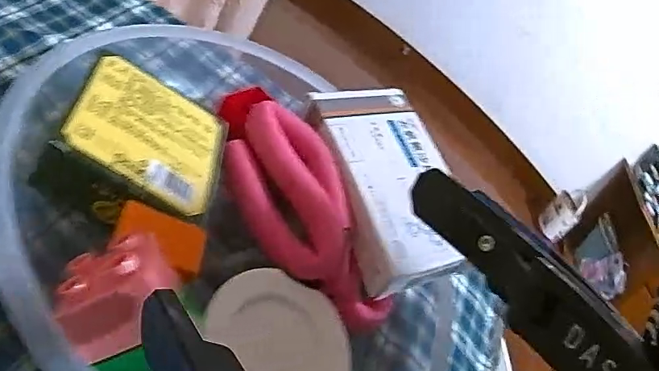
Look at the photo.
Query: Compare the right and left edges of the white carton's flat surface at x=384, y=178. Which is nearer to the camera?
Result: left
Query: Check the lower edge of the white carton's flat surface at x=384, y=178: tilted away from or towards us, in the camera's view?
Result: towards
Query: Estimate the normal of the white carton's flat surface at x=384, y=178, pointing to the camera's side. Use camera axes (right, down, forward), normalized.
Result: [0.37, -0.58, -0.72]
